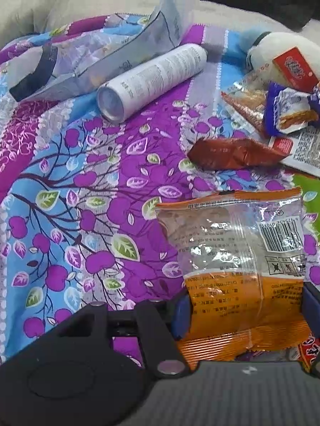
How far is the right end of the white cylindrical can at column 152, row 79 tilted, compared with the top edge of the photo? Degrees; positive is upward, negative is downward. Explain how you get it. Ends: right column 206, row 51; left column 101, row 112
Result: 30
